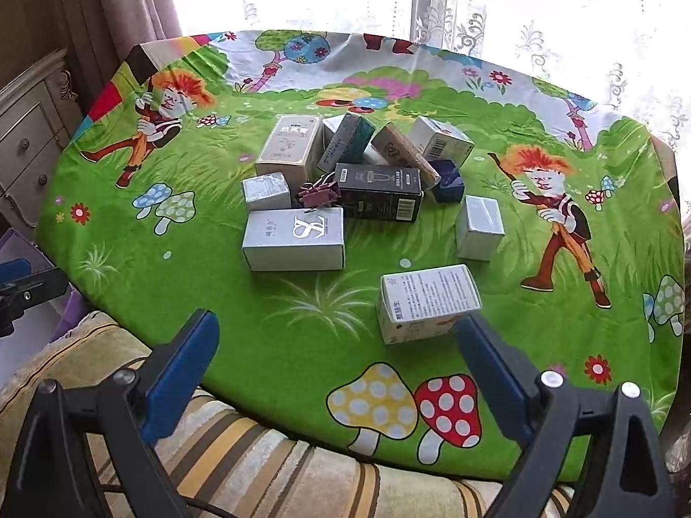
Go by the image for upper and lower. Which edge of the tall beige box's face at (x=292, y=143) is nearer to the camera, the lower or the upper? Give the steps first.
Normal (right, down, forward): (0.02, -0.56, -0.83)
Result: lower
